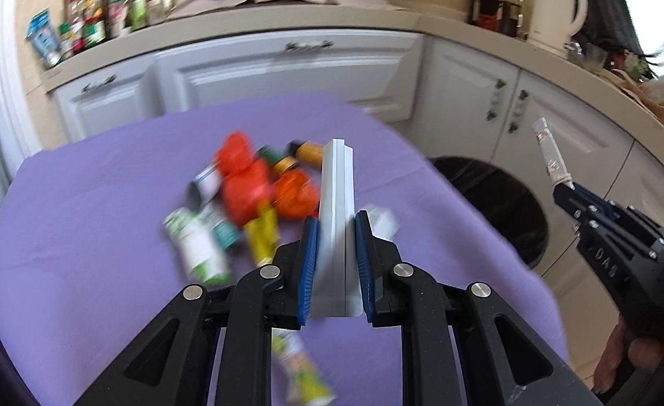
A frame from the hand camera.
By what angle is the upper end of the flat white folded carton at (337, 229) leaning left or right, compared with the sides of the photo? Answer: 0 degrees.
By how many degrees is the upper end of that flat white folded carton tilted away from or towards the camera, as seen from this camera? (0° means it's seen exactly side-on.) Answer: 24 degrees away from the camera.
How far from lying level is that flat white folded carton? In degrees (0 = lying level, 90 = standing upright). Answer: 17 degrees.
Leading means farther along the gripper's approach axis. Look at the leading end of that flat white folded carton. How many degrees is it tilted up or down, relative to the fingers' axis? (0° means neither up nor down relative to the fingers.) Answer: 38 degrees up.
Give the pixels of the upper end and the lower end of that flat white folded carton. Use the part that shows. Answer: (337, 139) and (336, 318)
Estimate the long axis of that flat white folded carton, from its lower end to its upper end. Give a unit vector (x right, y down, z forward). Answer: [0.01, -0.89, 0.46]
